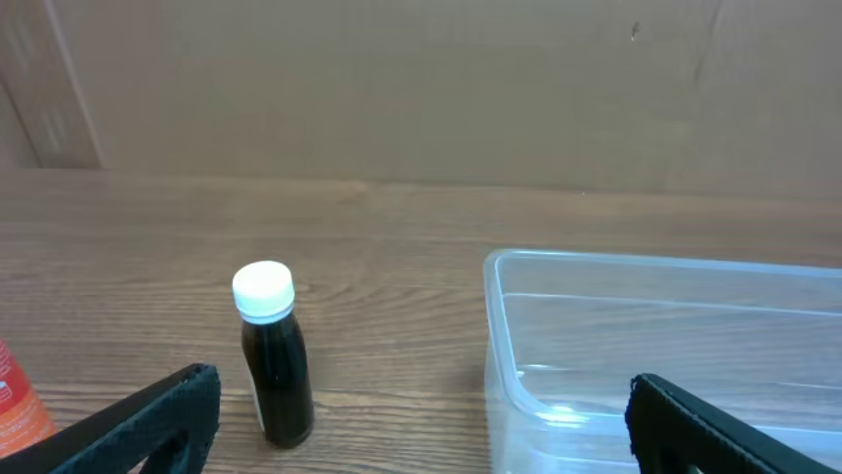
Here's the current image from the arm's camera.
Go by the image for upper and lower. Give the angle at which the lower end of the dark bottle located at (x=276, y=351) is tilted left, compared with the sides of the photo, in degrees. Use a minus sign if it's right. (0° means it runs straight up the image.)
-10
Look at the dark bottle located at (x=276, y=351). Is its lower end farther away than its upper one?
yes
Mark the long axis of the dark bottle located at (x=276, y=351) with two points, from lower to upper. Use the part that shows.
(x=292, y=447) and (x=261, y=261)
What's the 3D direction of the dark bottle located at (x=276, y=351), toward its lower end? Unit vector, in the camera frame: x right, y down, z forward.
x=0.02, y=0.93, z=0.35
